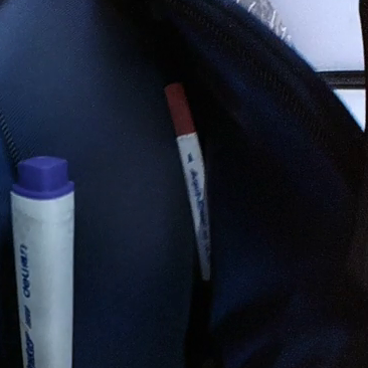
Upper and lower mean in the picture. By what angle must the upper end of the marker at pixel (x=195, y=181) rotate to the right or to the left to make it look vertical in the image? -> Turn it right by 10 deg
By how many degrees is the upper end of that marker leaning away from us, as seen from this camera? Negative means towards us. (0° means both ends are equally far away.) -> -9
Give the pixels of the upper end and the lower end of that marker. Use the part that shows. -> (x=174, y=83) and (x=207, y=280)
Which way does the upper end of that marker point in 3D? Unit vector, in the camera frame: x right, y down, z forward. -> [-0.16, -0.98, -0.14]
